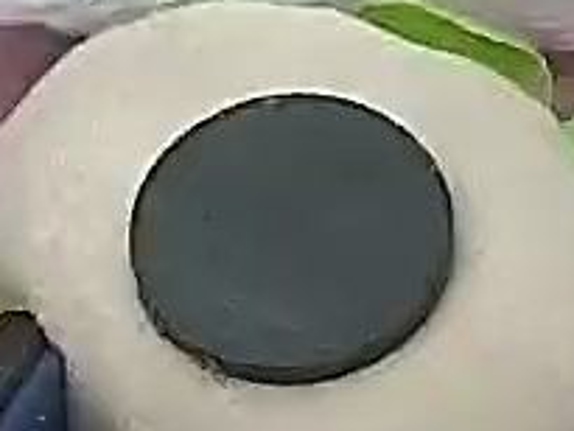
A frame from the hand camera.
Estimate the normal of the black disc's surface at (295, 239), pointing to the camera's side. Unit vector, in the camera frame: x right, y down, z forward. (-0.16, -0.51, -0.84)
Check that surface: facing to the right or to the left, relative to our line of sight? left
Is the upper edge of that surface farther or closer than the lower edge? farther
